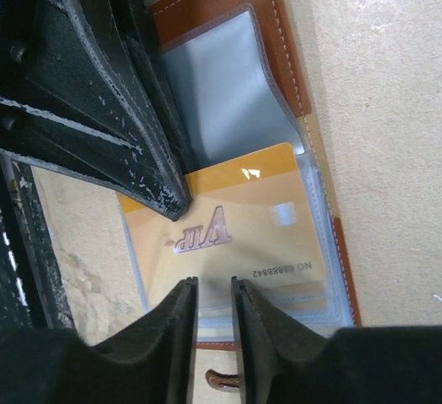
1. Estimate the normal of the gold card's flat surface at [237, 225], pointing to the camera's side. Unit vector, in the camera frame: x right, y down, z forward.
x=-0.34, y=0.30, z=-0.89
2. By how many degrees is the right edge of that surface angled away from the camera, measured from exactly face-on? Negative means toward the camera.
-19
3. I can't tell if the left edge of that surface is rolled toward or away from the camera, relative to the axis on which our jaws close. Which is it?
Away
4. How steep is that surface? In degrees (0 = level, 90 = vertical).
6°
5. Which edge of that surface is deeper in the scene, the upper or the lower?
Lower
